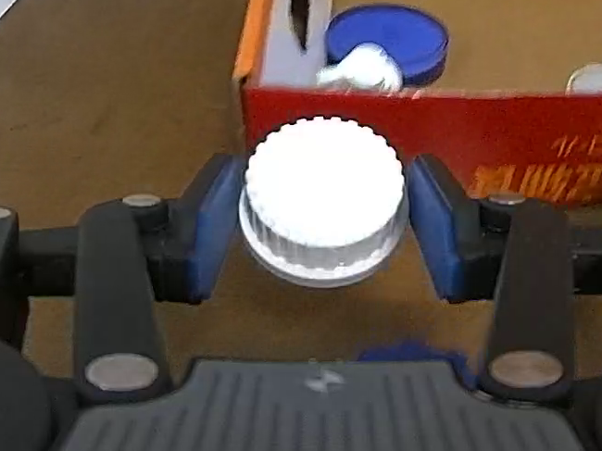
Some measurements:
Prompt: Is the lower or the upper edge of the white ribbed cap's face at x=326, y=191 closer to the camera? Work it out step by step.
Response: Normal (right, down, forward): x=-0.04, y=-0.57, z=-0.82
Result: The lower edge

